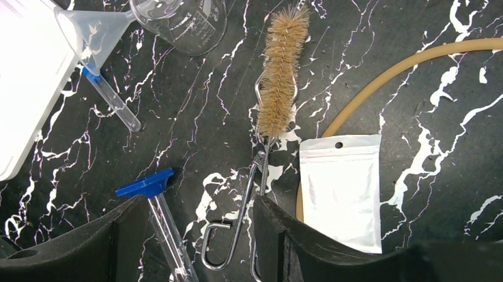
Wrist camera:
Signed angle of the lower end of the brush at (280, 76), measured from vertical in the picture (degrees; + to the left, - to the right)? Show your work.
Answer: Ends: lower (271, 139); upper (290, 4)
Result: 8
